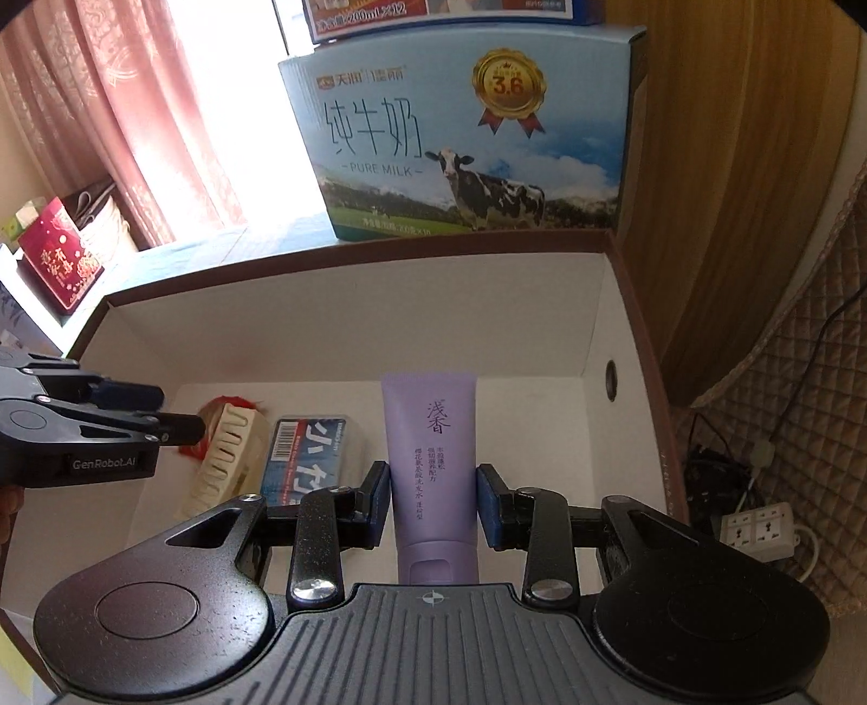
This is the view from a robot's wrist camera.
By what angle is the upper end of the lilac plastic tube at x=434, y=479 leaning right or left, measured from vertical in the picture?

3° left.

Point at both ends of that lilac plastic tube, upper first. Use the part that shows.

x=429, y=373 and x=439, y=585

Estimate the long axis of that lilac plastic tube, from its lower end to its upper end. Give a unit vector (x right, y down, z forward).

x=-0.05, y=-0.96, z=0.27

